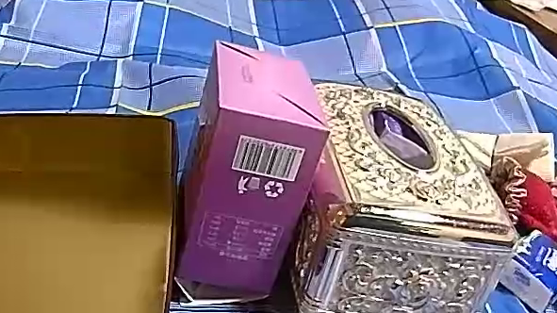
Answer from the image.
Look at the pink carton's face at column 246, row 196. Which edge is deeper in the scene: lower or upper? lower
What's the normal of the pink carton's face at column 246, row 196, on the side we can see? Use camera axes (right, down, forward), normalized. x=0.09, y=0.49, z=-0.87
